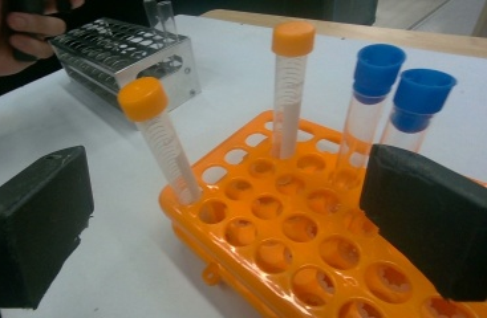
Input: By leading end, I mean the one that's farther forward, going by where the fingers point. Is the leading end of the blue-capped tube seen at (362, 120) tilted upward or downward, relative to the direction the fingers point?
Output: downward
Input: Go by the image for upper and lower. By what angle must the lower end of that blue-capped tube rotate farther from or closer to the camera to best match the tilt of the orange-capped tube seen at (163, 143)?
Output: turn it 4 degrees closer to the camera
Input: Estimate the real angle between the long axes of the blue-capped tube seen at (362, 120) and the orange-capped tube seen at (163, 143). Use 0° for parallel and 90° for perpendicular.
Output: 5 degrees
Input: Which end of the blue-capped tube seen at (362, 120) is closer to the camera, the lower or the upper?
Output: the upper end
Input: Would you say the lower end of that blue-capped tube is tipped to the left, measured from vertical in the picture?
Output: yep
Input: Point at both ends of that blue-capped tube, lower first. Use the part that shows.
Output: (341, 189) and (385, 44)
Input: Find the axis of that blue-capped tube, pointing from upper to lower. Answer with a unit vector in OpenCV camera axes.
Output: [0.11, 0.58, 0.80]
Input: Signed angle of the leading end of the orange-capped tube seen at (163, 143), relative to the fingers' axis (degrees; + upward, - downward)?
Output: -60
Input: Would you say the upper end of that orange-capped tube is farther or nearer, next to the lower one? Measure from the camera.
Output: nearer
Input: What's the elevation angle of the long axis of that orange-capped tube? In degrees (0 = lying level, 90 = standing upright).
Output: 84 degrees
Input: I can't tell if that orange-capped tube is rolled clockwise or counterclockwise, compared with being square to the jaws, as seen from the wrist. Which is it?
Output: counterclockwise
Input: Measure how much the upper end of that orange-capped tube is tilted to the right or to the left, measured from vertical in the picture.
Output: 25 degrees to the left
